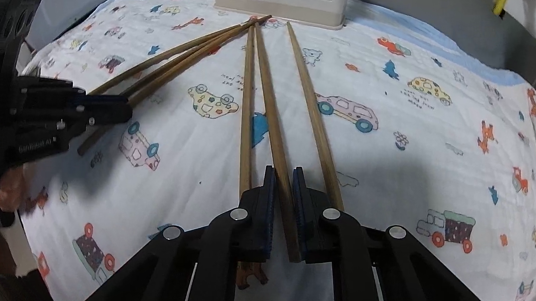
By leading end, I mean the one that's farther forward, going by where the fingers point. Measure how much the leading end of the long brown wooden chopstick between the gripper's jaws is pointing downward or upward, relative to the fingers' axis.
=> Upward by 37°.
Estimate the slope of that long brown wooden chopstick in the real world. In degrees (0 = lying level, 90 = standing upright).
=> 0°.
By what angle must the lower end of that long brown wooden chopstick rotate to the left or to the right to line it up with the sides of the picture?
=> Turn it to the left by 9°.
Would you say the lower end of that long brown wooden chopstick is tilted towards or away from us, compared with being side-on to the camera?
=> Towards us.
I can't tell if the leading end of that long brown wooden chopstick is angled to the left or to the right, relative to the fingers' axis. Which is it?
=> To the left.
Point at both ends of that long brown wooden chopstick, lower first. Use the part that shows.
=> (297, 262) and (257, 24)
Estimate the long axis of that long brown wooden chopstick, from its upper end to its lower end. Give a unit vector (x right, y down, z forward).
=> [0.12, 0.86, -0.50]
